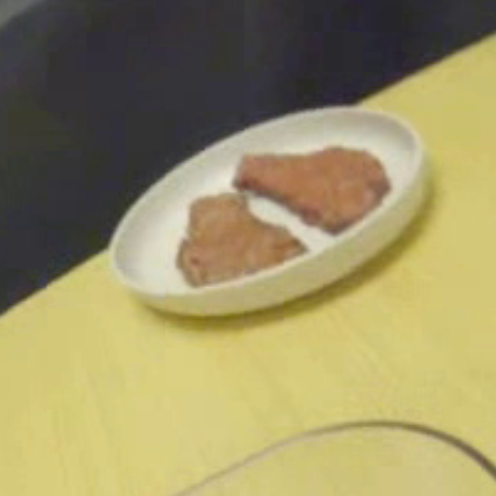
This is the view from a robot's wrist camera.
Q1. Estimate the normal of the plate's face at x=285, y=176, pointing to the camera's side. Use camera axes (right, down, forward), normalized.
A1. (-0.41, -0.74, -0.54)

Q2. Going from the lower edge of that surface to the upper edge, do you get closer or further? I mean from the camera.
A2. further

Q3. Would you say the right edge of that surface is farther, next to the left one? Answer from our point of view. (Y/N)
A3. N

